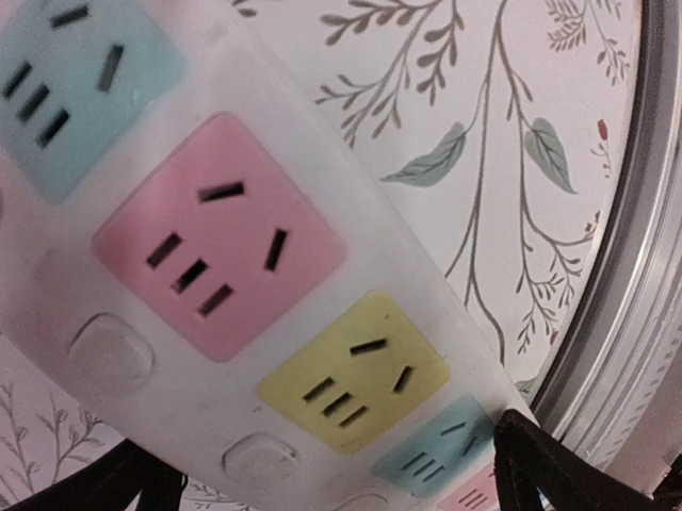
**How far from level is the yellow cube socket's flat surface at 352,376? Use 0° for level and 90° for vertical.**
3°.

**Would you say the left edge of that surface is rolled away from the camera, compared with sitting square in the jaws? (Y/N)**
N

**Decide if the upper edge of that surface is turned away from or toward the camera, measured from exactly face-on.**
Toward the camera.

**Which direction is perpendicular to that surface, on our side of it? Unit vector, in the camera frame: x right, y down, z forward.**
x=0.28, y=0.29, z=-0.92

